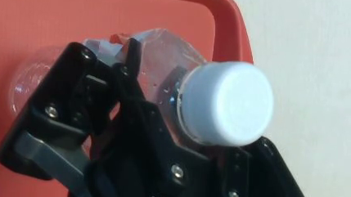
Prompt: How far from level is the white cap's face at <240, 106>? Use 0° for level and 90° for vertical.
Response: 7°

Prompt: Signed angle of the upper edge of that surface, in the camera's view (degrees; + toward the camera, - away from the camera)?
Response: -3

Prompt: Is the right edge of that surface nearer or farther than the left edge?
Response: farther

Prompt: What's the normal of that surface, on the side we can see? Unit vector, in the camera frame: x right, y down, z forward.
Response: [0.49, -0.06, -0.87]

